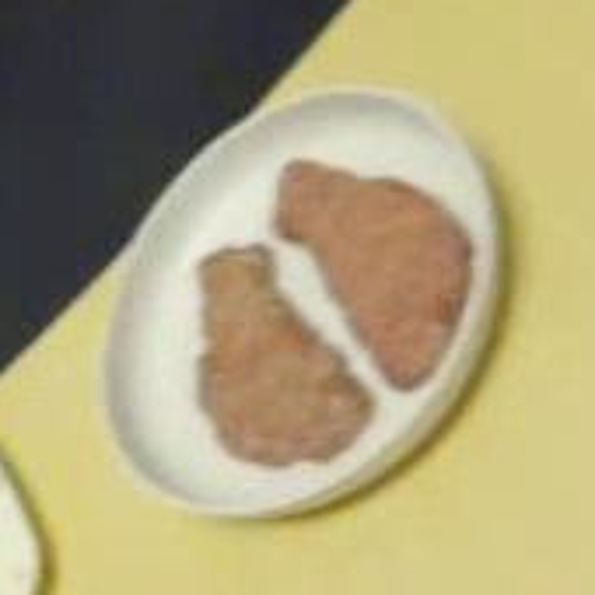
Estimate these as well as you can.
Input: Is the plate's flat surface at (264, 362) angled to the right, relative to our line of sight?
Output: nope
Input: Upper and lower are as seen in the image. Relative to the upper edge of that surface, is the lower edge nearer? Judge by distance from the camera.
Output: yep
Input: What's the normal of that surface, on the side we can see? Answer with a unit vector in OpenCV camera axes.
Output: [-0.60, -0.37, -0.71]
